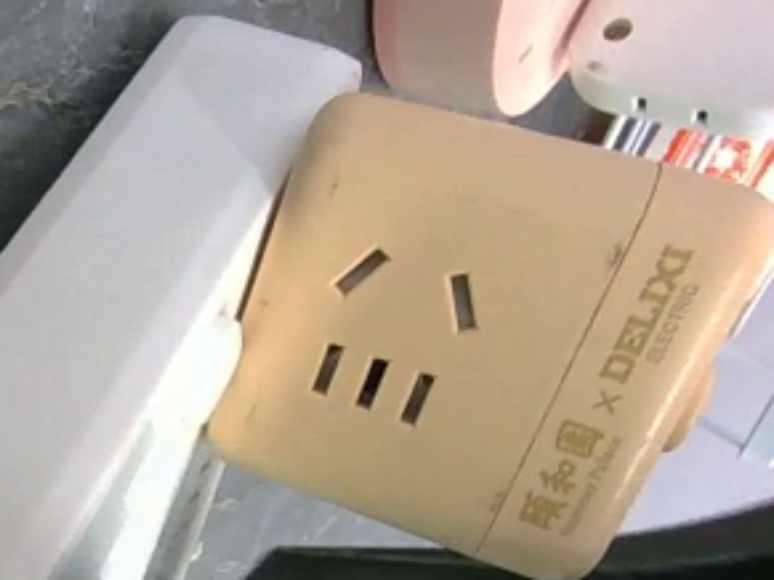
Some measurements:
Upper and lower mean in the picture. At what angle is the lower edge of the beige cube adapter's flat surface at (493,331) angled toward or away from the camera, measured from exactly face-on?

Away by 4 degrees

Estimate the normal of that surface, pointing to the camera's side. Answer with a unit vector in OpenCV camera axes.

x=-0.09, y=0.04, z=-0.99

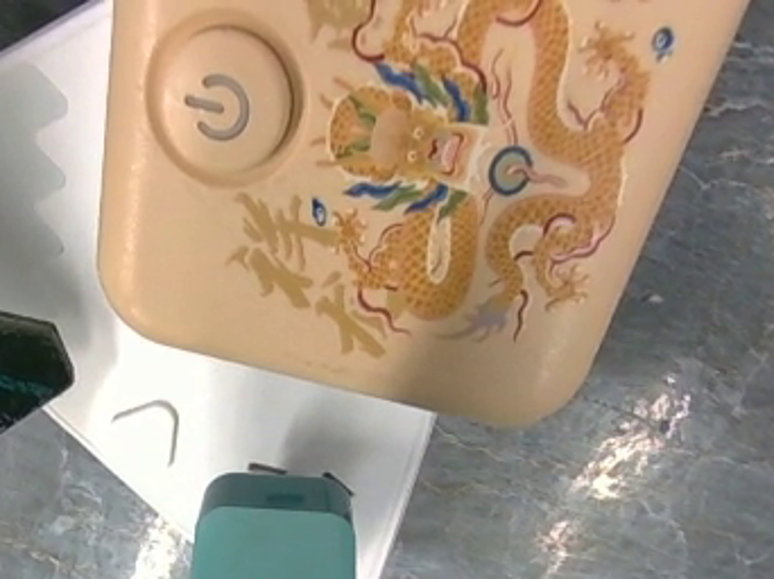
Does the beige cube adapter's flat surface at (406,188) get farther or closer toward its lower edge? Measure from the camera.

Farther

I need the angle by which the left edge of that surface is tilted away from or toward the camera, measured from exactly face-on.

Away by 3 degrees

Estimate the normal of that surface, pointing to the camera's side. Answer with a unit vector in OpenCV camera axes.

x=-0.07, y=0.33, z=-0.94

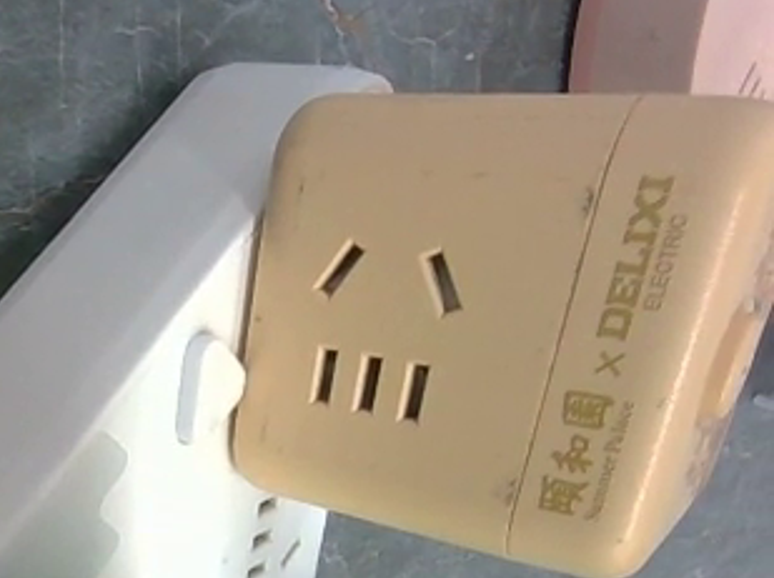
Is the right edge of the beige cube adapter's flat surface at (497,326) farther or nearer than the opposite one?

Nearer

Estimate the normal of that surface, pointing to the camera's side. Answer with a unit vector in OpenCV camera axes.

x=-0.36, y=0.09, z=-0.93

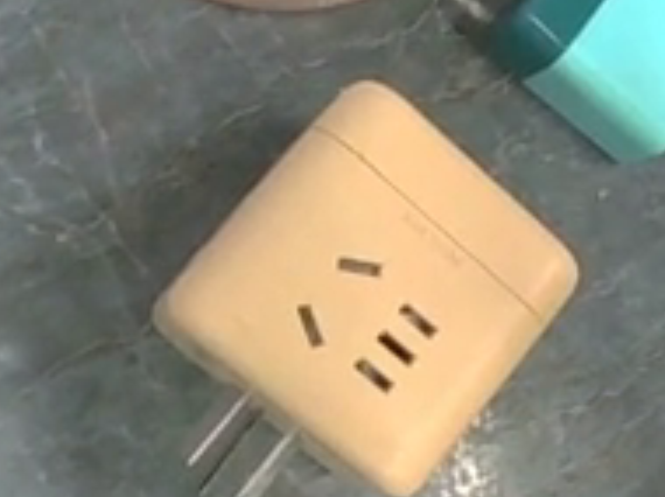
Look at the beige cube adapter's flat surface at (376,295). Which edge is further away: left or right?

Right

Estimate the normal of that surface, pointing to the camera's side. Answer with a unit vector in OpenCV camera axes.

x=0.17, y=-0.09, z=-0.98

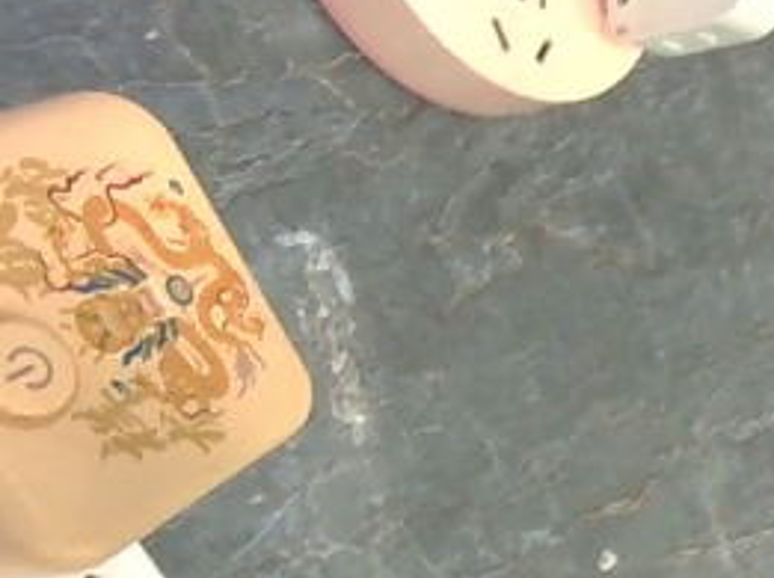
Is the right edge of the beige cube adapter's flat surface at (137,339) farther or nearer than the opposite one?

Farther

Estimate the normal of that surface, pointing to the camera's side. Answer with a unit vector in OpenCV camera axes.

x=0.70, y=-0.16, z=-0.69

